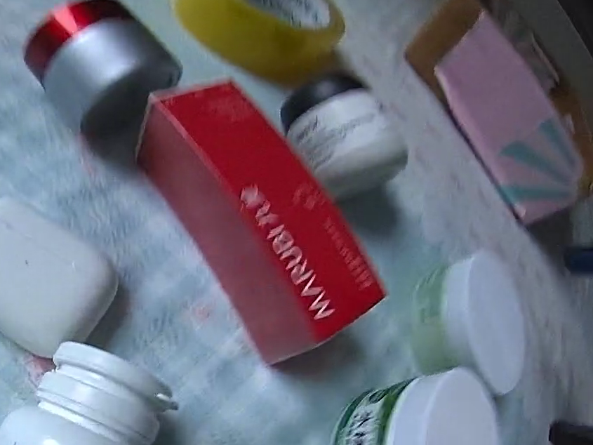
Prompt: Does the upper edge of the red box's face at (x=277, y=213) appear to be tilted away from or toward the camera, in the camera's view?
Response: Away

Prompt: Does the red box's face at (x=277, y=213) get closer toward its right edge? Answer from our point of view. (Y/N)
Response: N

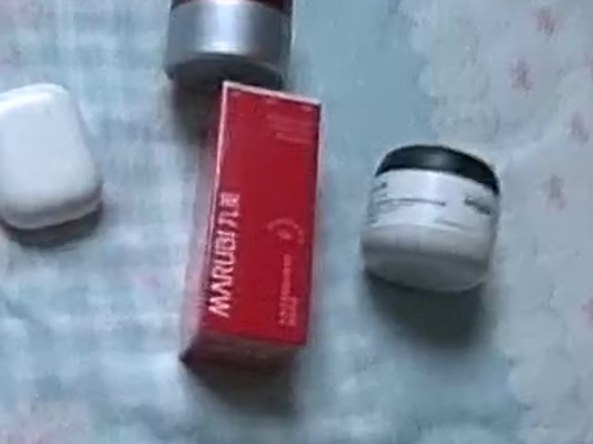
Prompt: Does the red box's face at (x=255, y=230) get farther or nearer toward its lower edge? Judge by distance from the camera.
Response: Nearer

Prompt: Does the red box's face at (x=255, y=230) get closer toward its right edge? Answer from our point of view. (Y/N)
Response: N

